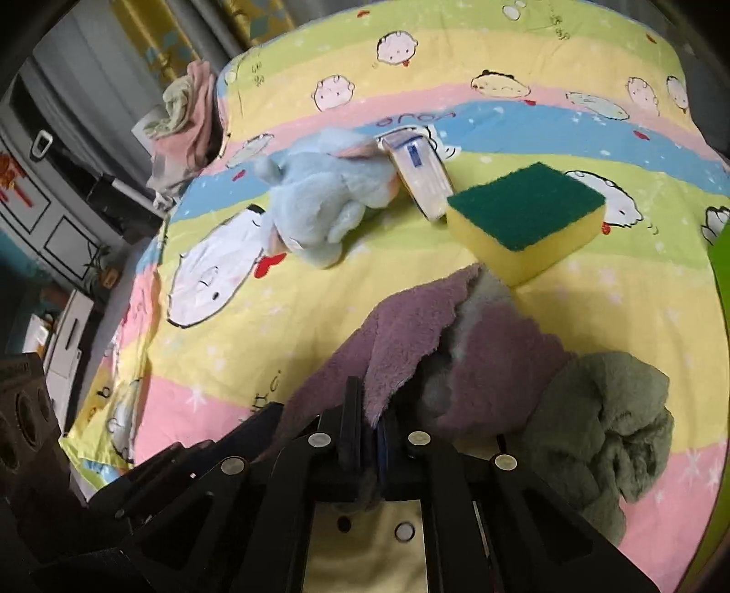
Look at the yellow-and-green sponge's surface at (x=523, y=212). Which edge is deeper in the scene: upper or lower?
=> Upper
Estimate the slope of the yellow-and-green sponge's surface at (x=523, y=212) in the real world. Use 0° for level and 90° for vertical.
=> 3°
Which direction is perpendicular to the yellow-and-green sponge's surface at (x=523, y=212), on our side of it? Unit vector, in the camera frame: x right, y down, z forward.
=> (-0.30, -0.55, -0.78)
